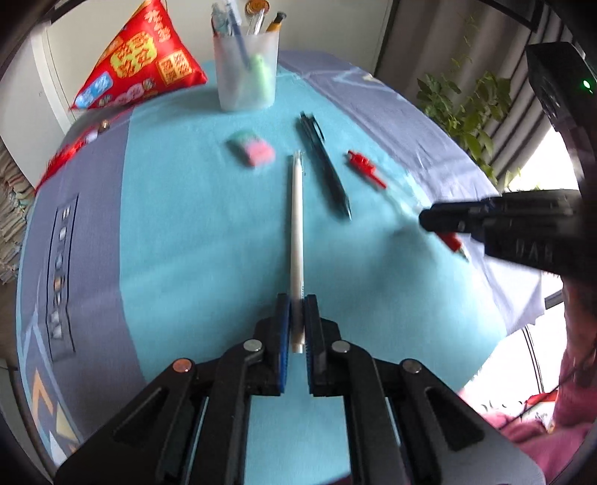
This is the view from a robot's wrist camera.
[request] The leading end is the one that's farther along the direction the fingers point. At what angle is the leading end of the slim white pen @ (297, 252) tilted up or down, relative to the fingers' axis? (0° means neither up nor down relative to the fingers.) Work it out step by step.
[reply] Ends: upper (296, 151); lower (297, 353)
Axis, lower to upper (right, down, forward): x=-0.01, y=-0.87, z=0.50
Fingers: x=-0.01, y=-0.26, z=0.97
Result: 45 degrees up
